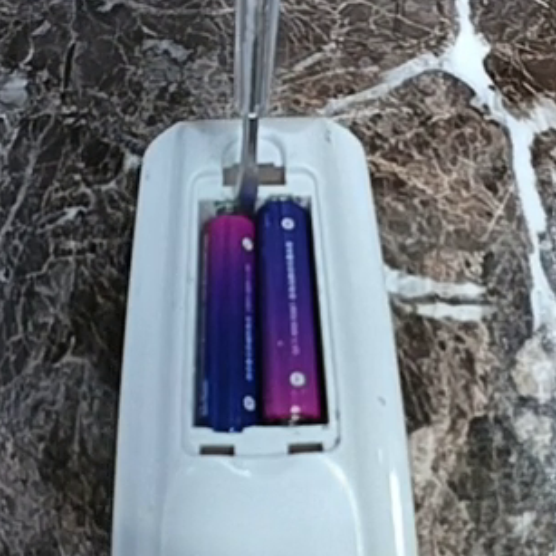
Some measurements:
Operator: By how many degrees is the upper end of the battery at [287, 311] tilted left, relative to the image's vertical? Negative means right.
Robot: 3
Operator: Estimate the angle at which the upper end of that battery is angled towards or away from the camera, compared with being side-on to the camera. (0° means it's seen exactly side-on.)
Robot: 26 deg away.
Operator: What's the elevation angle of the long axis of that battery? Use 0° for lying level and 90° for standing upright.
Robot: 10 deg.
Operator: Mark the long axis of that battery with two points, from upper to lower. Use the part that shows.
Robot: [280, 198] and [293, 424]
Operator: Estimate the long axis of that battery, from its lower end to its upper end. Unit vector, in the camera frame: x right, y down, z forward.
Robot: x=-0.05, y=-0.88, z=0.48
